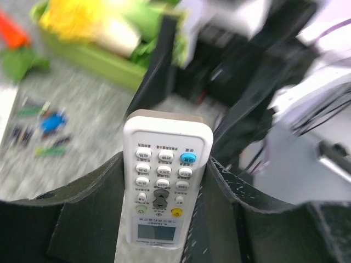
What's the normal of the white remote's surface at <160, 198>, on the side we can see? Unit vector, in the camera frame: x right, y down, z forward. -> x=-0.01, y=0.51, z=-0.86
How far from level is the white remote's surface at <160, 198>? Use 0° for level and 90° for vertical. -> 75 degrees
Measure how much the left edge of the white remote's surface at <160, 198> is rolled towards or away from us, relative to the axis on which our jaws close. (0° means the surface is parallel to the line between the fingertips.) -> 0 degrees
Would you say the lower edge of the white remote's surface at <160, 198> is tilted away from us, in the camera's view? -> yes
